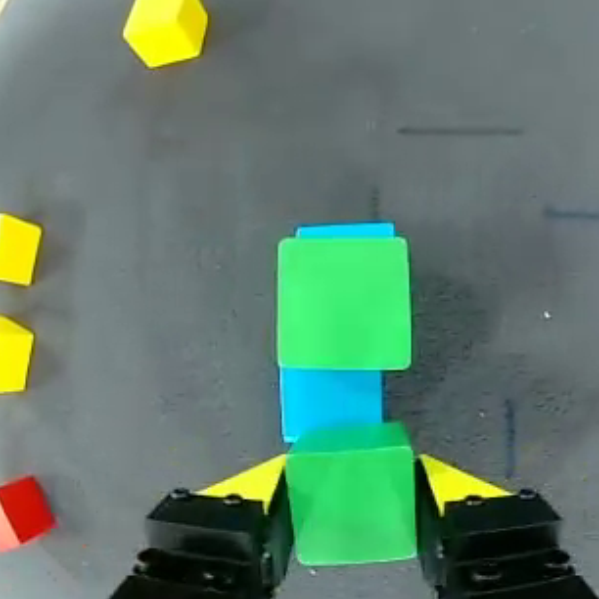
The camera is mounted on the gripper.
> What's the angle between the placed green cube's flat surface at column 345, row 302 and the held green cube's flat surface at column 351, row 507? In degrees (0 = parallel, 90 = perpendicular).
3°.
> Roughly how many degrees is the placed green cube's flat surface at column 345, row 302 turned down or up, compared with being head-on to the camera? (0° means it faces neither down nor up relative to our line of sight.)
5° up.
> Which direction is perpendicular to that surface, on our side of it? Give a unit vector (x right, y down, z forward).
(-0.19, -0.09, -0.98)
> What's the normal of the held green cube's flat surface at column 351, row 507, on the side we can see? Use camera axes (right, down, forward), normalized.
(-0.14, -0.07, -0.99)
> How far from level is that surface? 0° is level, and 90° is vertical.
4°.
